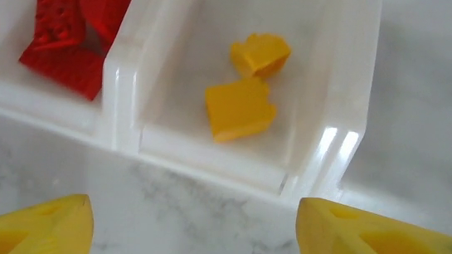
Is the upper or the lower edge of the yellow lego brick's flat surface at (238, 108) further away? upper
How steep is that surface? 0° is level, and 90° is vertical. 1 deg
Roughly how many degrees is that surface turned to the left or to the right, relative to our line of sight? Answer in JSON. {"direction": "right", "degrees": 4}
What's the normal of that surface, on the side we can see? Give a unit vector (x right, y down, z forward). x=0.03, y=-0.23, z=-0.97
